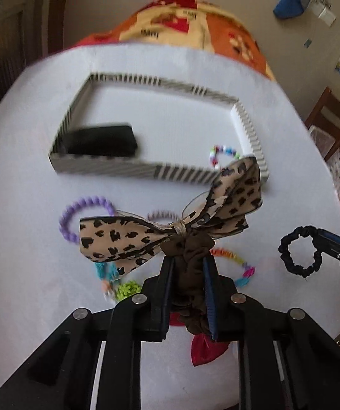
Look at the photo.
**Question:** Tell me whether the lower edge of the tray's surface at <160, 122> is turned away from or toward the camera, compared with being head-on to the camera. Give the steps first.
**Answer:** Normal (right, down, forward): [0.24, -0.41, -0.88]
Result: Toward the camera

